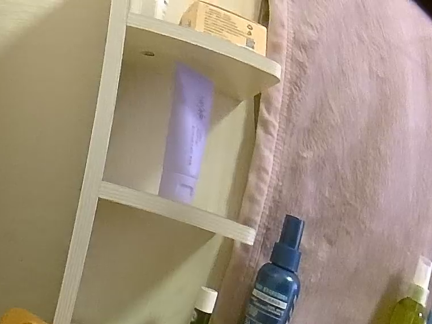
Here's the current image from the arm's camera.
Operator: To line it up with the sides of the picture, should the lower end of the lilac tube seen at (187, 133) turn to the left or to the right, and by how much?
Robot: Turn it to the right by 9°
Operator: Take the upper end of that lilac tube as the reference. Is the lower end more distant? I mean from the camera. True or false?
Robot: False
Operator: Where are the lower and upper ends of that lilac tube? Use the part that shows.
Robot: (174, 200) and (196, 67)
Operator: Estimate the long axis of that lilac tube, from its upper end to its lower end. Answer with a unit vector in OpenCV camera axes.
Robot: (-0.23, 0.95, -0.20)
